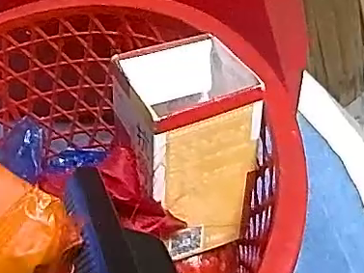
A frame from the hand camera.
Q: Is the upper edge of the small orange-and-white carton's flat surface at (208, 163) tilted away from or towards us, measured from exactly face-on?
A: towards
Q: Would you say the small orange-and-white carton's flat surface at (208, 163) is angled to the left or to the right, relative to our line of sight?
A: right
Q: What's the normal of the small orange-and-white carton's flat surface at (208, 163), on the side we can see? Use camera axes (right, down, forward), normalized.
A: [0.48, 0.51, -0.71]
